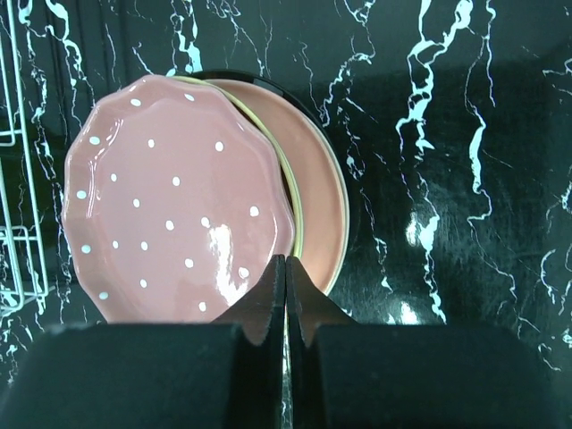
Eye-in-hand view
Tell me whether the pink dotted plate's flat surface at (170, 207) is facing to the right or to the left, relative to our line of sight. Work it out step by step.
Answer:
Normal (right, down, forward): (-0.28, 0.14, -0.95)
Result: left
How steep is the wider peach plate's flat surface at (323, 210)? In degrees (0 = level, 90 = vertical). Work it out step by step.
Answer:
Normal (right, down, forward): (-0.37, 0.10, -0.92)
Up: (-0.29, 0.11, -0.95)
Result: 5°
